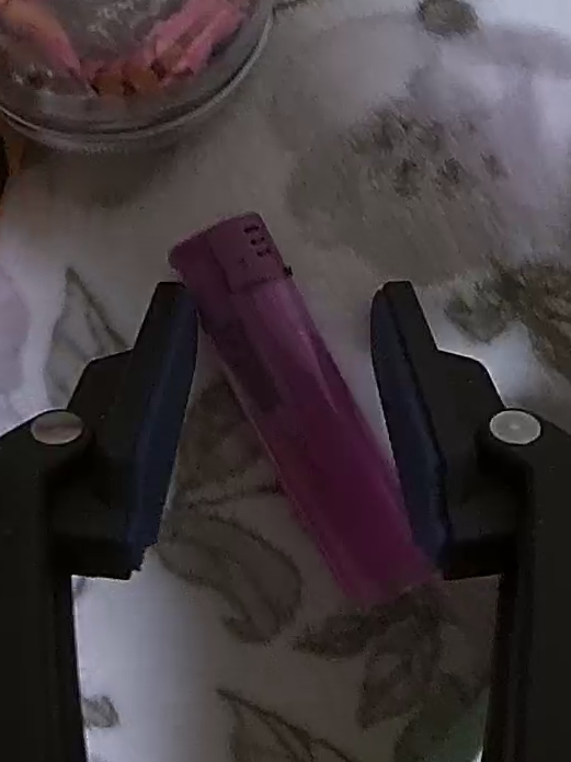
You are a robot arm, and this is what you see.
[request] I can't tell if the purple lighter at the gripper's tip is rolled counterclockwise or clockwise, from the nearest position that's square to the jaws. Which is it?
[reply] Counterclockwise.
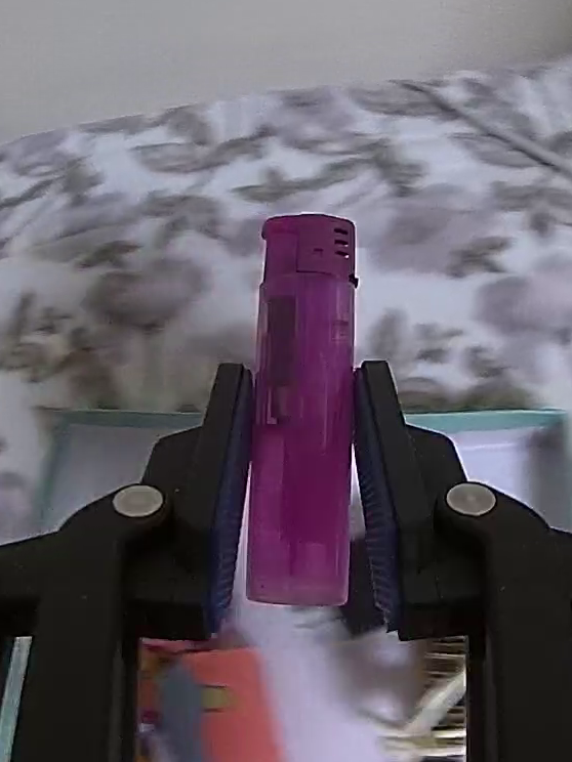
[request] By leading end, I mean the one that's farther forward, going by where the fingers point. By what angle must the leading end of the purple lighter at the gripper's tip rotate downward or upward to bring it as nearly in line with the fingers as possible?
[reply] Turn it downward by 55 degrees.
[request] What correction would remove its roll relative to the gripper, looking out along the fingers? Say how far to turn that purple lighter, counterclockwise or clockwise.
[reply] Turn it counterclockwise by 3 degrees.
